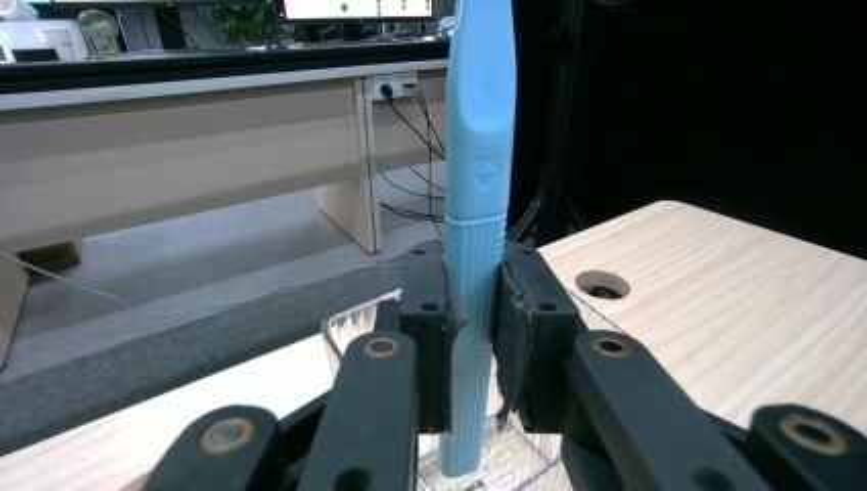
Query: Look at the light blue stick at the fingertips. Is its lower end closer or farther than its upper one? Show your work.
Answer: Ends: lower (468, 477); upper (484, 0)
Axis, upper to lower (right, down, forward): (0.01, 0.93, 0.37)
Result: Farther
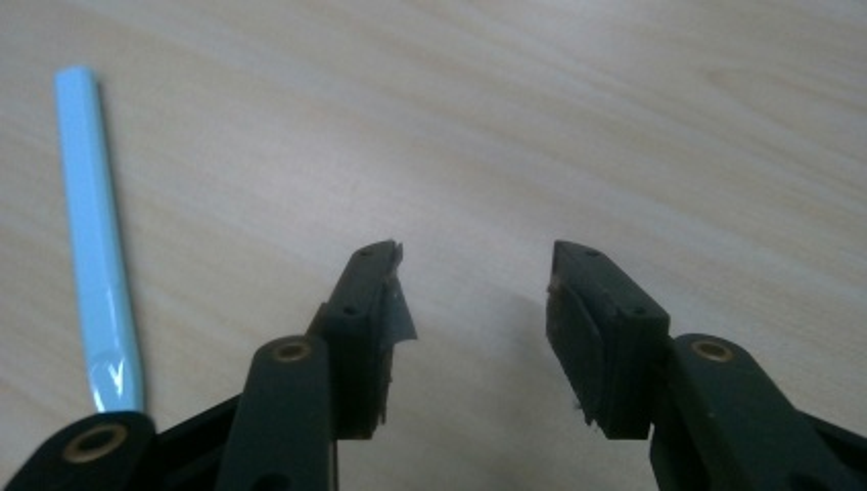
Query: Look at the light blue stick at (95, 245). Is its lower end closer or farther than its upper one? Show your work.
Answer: Ends: lower (119, 416); upper (70, 65)
Axis, upper to lower (right, down, forward): (0.34, 0.90, -0.28)
Result: Closer
